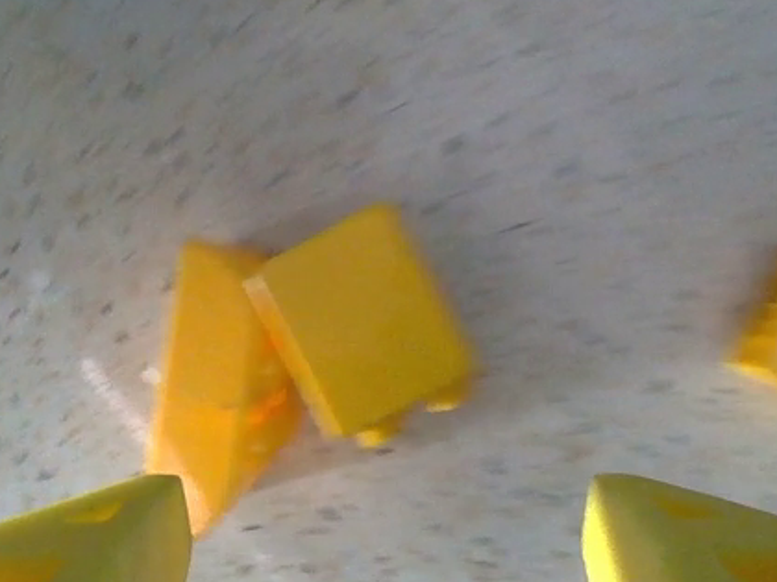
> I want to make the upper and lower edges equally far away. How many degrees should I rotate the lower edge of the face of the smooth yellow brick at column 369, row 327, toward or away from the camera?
turn it 5° toward the camera
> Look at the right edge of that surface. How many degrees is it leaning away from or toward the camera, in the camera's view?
7° toward
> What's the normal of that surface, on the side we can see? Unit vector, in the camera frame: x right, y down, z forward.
[-0.09, 0.03, -1.00]
